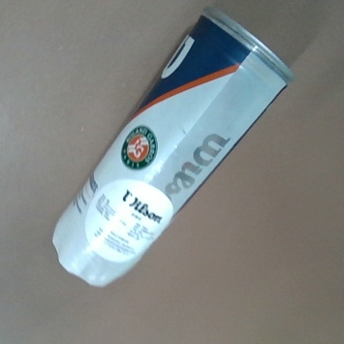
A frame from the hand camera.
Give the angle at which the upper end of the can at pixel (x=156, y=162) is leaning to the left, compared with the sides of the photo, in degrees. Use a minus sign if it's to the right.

-36

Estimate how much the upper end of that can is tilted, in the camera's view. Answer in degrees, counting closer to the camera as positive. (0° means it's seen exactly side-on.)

16

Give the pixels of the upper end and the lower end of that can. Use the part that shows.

(x=250, y=33) and (x=74, y=276)

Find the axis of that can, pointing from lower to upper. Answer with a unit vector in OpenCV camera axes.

x=0.59, y=-0.78, z=-0.23

